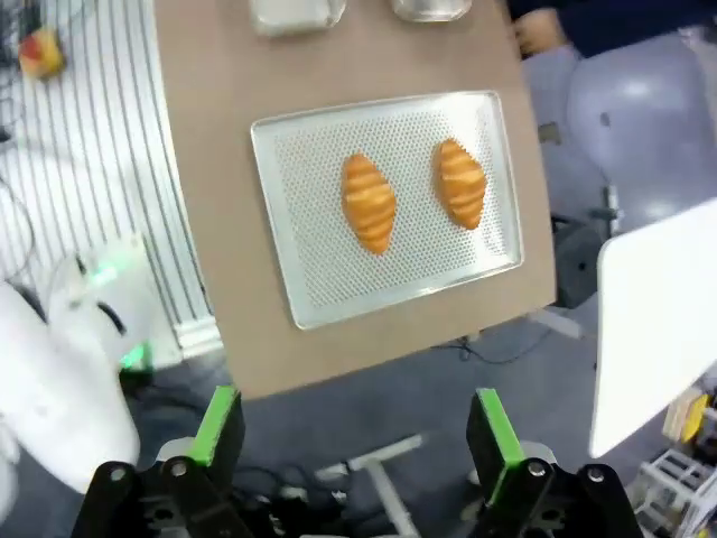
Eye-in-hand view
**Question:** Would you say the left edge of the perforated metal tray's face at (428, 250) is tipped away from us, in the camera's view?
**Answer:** no

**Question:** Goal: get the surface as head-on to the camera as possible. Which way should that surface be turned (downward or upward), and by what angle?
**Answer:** turn it up by 7°

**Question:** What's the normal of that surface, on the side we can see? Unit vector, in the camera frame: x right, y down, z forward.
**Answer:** (0.27, 0.15, -0.95)

